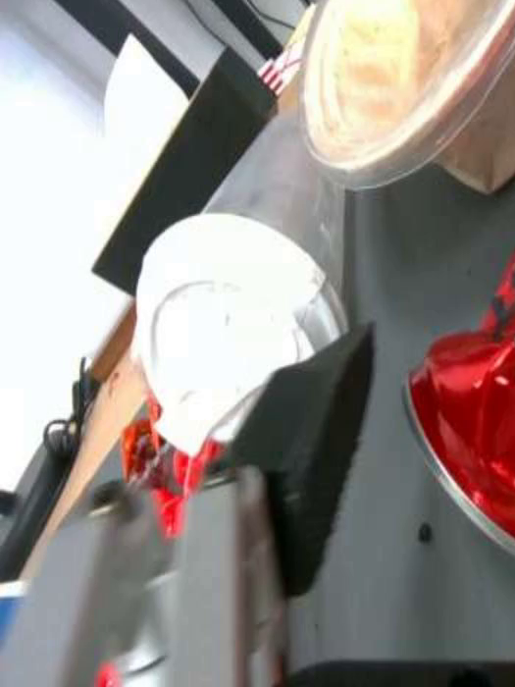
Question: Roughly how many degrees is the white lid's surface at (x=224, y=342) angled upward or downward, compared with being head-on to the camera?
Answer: down by 37 degrees

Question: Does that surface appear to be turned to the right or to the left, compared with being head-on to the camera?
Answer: left

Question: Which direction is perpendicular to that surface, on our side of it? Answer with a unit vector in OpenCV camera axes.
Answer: (-0.29, 0.56, -0.77)

